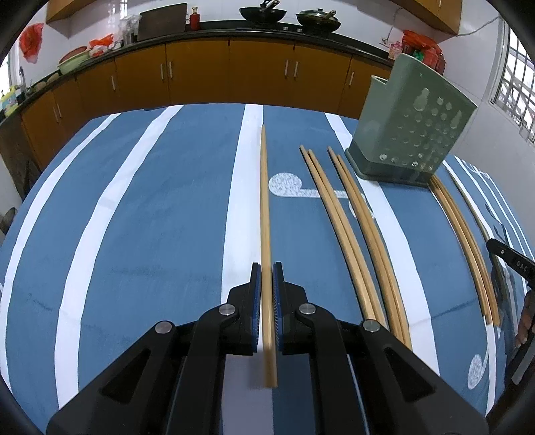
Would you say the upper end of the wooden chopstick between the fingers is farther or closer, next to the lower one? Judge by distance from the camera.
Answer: Farther
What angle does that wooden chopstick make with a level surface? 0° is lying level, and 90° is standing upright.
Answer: 1°
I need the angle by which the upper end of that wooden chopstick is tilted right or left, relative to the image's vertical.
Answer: 2° left
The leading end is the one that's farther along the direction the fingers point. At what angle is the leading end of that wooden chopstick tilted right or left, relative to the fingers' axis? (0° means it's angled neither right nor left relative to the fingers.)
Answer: 2° left
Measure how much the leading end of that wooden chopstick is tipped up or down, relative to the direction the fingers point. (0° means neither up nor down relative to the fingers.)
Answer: 36° up
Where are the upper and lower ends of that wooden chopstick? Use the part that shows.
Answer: (262, 124) and (270, 387)
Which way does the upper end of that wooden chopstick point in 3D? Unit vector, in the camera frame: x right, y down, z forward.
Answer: (-0.03, -0.78, 0.63)
